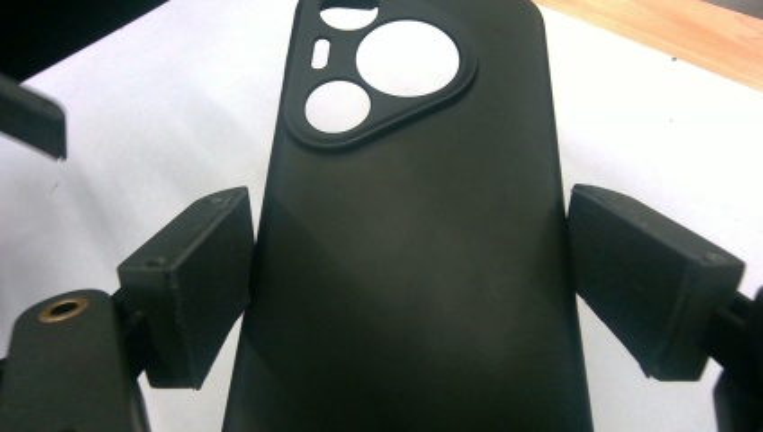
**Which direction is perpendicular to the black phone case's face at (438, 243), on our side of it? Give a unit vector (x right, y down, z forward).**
[-0.04, -0.41, -0.91]

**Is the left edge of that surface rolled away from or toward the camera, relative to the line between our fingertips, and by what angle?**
3 deg away

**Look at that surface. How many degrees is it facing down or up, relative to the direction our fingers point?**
42 deg up

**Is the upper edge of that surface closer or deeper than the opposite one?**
Deeper

